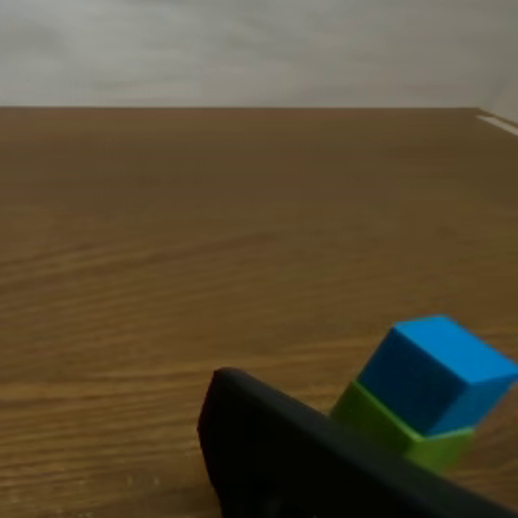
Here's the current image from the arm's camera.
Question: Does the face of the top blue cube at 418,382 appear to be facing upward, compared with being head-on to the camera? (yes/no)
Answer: No

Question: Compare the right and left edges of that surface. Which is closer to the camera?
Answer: Right

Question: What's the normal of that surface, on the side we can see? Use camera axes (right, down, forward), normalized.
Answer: [-0.67, 0.16, -0.73]

